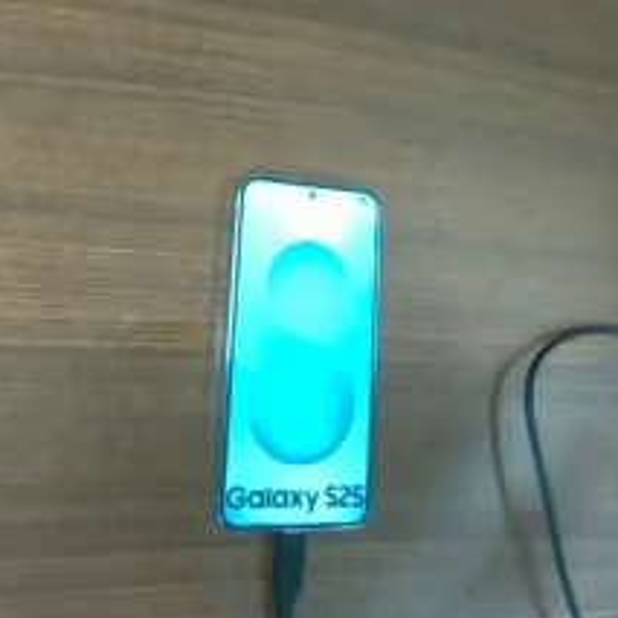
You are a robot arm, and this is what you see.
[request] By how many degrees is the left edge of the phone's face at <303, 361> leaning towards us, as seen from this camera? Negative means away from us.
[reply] 24
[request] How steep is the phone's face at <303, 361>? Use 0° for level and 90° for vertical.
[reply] 2°.
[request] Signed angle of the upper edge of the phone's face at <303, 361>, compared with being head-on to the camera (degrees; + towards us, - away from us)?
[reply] 3
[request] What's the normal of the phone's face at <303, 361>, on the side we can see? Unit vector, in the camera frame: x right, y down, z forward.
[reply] [0.41, 0.01, -0.91]
